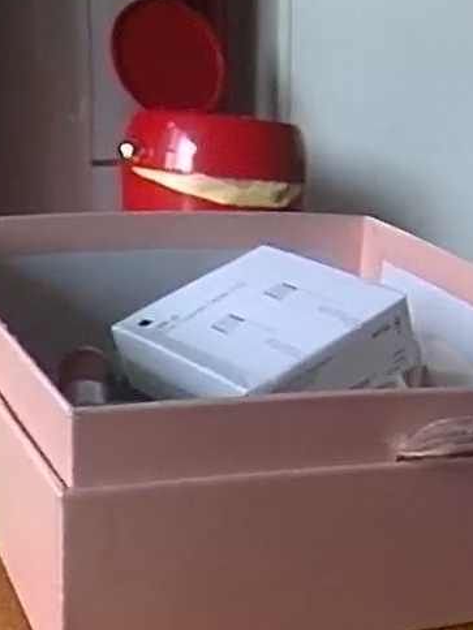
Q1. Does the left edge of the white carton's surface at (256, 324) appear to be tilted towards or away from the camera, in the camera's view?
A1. away

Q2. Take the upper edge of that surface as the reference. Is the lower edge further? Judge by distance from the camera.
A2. no

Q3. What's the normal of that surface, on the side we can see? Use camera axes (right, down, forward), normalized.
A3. (-0.17, -0.85, -0.49)

